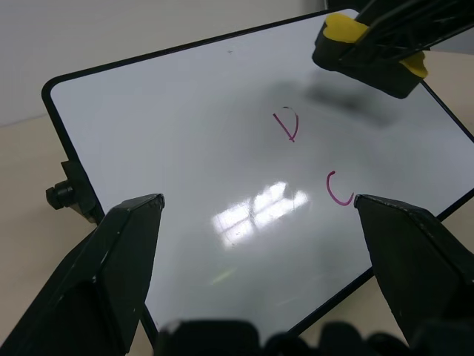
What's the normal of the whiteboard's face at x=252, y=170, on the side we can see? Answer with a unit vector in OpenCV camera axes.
x=0.19, y=-0.42, z=-0.89
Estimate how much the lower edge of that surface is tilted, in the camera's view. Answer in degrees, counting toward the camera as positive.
27
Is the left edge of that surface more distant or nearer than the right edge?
nearer
